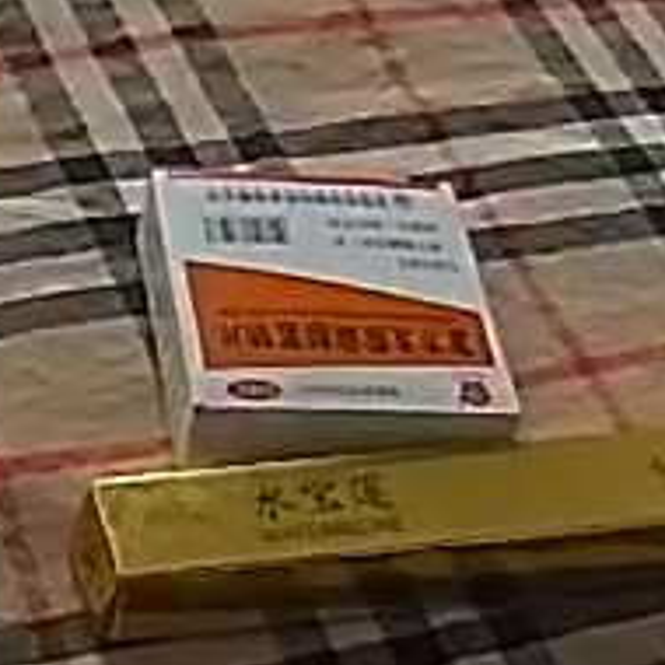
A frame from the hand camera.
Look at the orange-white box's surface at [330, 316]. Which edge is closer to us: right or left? the left edge
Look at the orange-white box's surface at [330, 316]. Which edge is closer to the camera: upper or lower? the lower edge
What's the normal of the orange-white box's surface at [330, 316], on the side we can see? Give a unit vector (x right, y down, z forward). [0.23, -0.66, -0.71]
